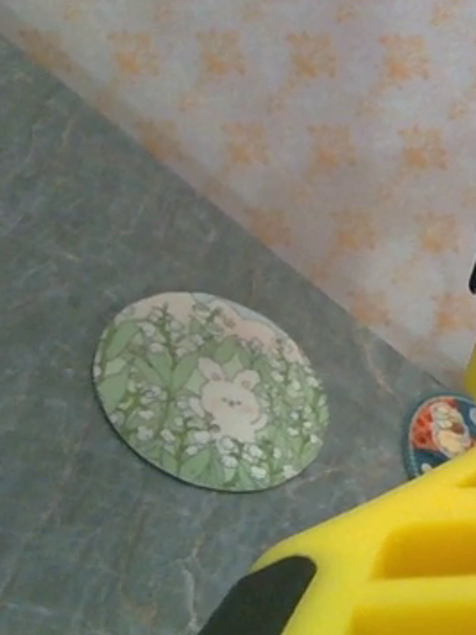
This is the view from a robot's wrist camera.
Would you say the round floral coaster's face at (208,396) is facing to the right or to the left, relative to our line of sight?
Right
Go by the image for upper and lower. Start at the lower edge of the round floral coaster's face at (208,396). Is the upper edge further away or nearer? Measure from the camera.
Further away
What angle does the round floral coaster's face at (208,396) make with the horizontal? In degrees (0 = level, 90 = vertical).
0°
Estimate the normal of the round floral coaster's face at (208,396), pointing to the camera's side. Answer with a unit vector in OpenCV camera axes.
[0.47, -0.61, -0.64]
